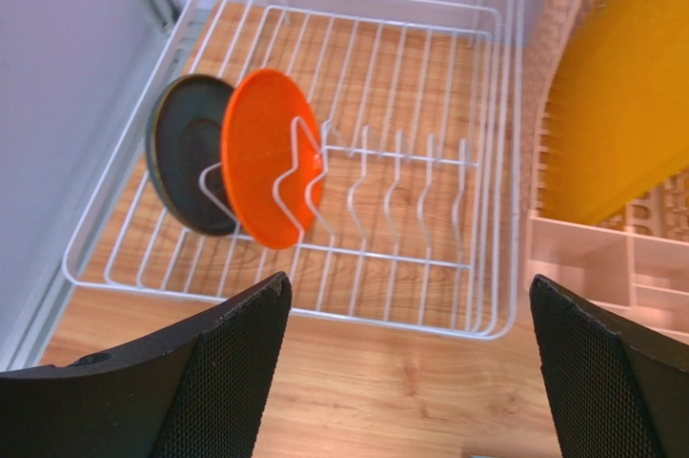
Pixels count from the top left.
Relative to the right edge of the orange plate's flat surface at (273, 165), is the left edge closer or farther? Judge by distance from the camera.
Closer.
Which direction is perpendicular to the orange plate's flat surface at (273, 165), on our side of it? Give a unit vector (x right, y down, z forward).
x=0.90, y=-0.05, z=-0.44
